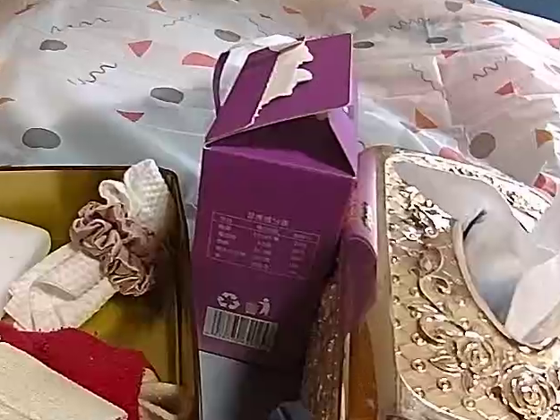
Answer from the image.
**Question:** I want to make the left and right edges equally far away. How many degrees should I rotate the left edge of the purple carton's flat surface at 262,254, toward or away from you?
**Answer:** turn it 9 deg toward me

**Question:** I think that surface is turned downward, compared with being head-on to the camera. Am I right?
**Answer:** yes

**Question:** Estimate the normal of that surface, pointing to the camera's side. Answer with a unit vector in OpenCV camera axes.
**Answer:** [-0.09, 0.54, -0.83]

